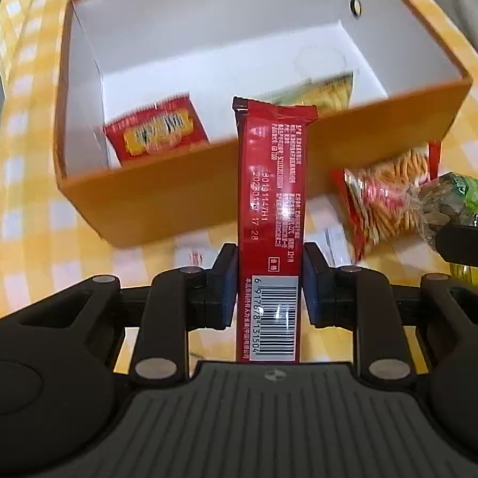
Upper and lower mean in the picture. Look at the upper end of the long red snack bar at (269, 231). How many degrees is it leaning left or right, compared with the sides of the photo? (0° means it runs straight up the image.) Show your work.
Ends: upper (274, 99); lower (264, 363)
Result: 2 degrees right
